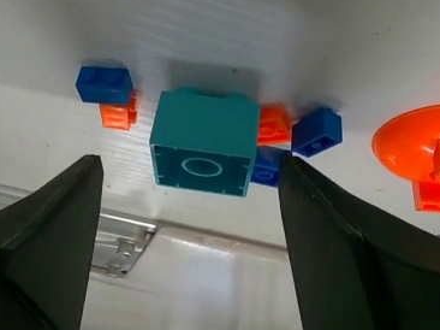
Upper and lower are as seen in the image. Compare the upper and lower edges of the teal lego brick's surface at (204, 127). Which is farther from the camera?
Upper.

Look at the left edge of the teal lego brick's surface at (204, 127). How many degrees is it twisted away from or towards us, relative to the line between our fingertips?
Away by 1°.

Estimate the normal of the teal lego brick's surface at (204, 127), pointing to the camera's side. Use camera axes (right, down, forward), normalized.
[0.04, -0.44, -0.90]

